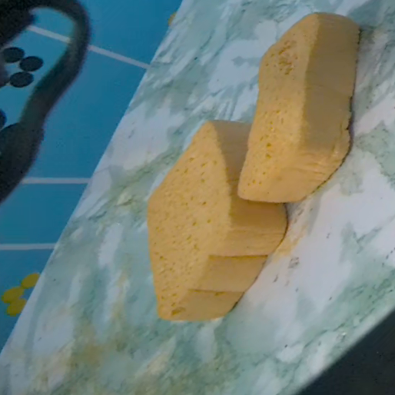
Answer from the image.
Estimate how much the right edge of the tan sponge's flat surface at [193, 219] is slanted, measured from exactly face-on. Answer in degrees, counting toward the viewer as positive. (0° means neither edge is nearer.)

67

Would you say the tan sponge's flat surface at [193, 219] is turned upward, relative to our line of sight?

Yes.

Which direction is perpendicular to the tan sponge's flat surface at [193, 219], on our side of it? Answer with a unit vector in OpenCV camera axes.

[-0.91, -0.15, -0.38]

